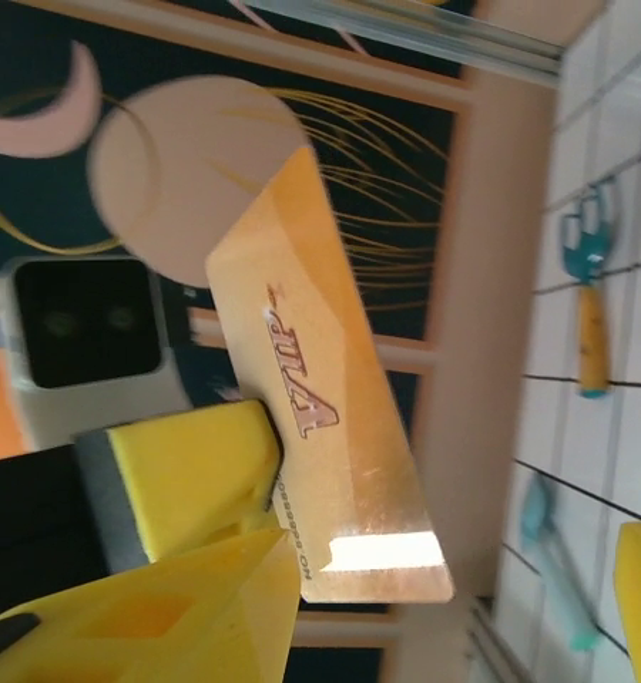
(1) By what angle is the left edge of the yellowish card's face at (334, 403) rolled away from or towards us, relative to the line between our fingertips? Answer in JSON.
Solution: {"direction": "away", "degrees": 44}
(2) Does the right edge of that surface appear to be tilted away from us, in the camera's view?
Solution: no
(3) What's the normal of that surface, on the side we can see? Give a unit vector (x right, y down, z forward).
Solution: (-0.83, 0.14, -0.53)
